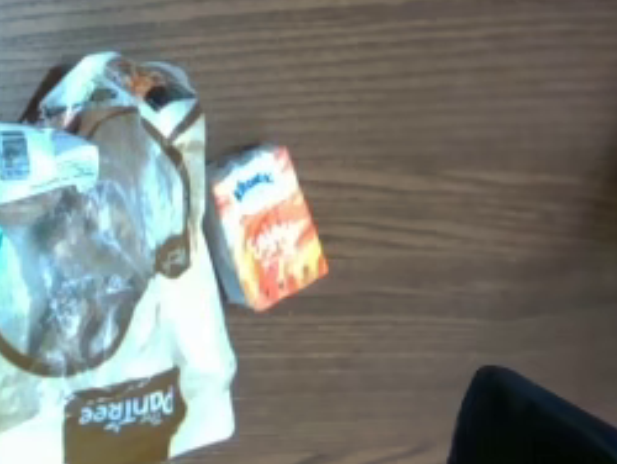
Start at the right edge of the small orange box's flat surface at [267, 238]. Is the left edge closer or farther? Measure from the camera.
closer
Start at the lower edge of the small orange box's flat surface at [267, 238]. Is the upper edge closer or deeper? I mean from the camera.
closer
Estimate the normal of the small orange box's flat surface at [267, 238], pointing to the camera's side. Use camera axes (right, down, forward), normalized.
(0.62, 0.12, -0.78)
